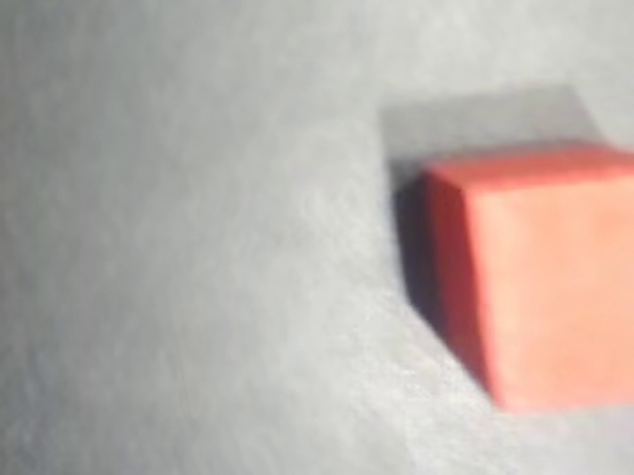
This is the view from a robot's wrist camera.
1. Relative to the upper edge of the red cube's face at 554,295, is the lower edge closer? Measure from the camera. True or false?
false
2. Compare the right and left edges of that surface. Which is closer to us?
the left edge
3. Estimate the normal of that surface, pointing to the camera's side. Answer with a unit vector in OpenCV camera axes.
(0.09, 0.15, -0.99)
